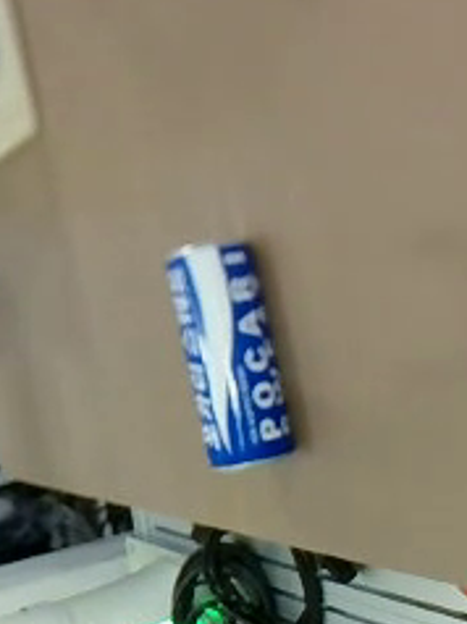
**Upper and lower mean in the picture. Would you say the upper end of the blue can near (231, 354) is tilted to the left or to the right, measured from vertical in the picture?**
left

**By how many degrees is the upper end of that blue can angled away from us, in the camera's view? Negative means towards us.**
0

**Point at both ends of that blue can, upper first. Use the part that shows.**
(205, 242) and (254, 465)

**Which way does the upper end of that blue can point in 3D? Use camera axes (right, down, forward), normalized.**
x=-0.22, y=-0.97, z=0.05

